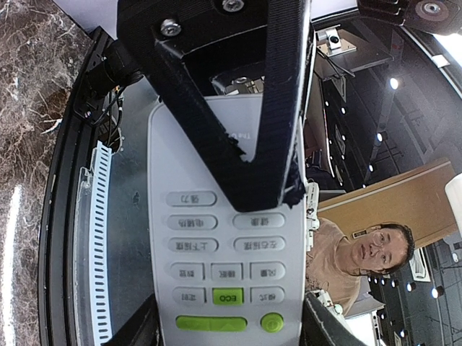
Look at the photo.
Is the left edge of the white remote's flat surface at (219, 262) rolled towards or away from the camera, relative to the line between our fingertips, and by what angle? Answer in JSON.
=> {"direction": "towards", "degrees": 1}
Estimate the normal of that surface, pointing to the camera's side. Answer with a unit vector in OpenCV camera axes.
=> [0.02, -0.04, -1.00]
